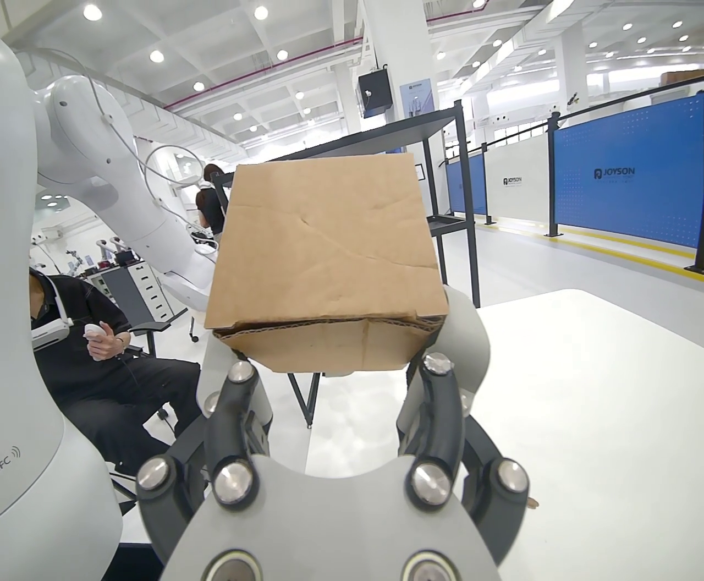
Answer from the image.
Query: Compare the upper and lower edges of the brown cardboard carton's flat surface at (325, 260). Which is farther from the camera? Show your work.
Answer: Normal (right, down, forward): [0.00, -0.36, -0.93]
Result: the upper edge
